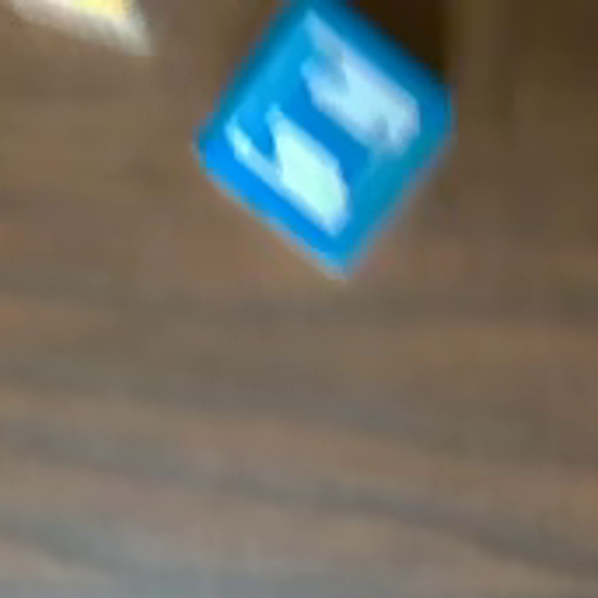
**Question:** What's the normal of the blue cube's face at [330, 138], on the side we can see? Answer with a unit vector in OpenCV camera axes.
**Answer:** [-0.04, -0.02, -1.00]

